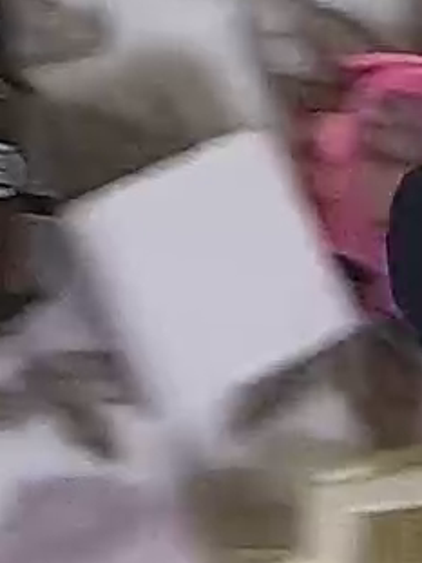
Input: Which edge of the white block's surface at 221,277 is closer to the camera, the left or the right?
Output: left
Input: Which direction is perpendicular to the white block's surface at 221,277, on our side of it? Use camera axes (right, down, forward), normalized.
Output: [0.17, -0.04, -0.98]
